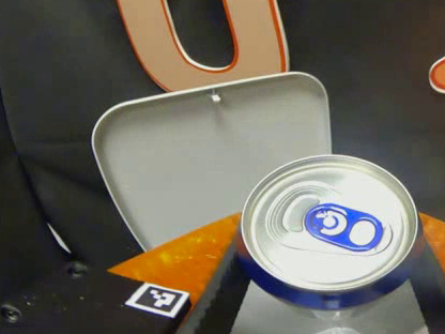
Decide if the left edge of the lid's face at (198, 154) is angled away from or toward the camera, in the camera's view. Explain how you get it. Normal (right, down, forward): [0.33, 0.47, -0.82]
Result: Toward
